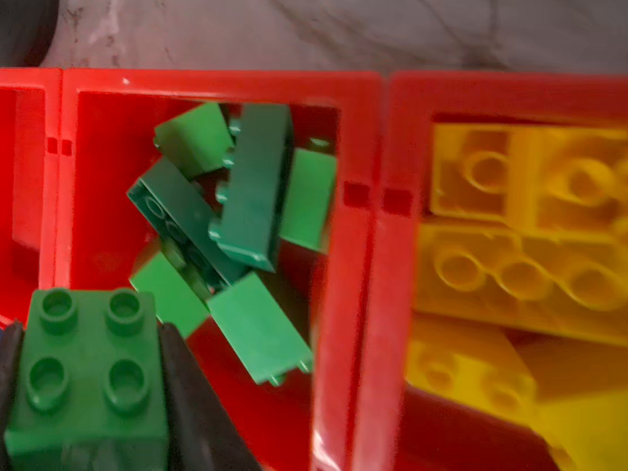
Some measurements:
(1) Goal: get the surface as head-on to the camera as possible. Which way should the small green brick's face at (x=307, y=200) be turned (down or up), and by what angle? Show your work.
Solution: Normal (right, down, forward): (-0.10, 0.27, -0.96)
Result: Turn it 11° up.
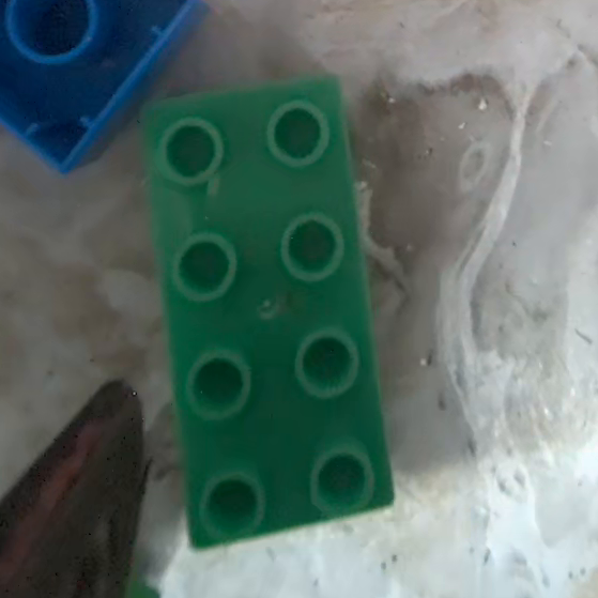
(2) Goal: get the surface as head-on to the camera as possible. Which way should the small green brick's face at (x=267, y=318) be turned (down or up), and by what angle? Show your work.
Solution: Normal (right, down, forward): (0.02, 0.25, -0.97)
Result: Turn it 16° up.
